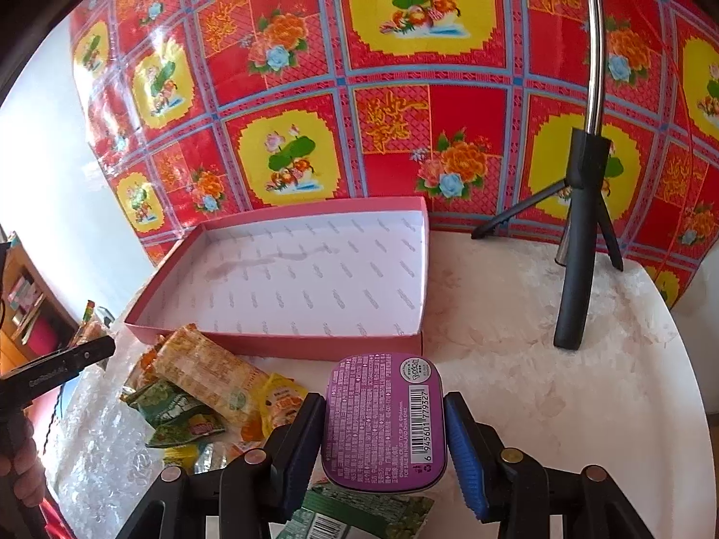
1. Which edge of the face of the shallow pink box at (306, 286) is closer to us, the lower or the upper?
Lower.
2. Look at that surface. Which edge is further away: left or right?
Left.
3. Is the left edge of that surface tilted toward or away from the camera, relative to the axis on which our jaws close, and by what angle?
Away by 6°.
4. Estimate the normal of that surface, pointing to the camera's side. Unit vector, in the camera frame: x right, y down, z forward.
x=-0.16, y=-0.76, z=-0.63
